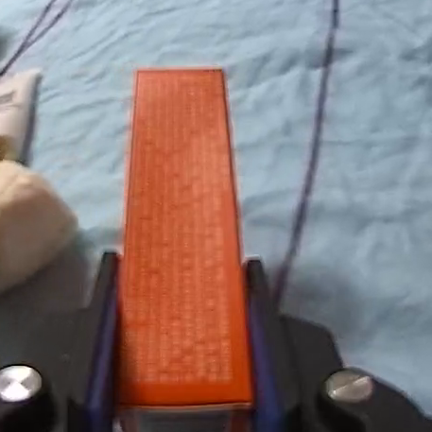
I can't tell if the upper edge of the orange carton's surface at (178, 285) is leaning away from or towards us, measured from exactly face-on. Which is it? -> Away
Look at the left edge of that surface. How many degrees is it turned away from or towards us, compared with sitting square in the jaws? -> Away by 3°
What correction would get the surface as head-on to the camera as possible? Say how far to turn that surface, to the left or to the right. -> Turn it right by 4°
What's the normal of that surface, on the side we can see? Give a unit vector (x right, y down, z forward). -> [0.00, -0.63, -0.77]
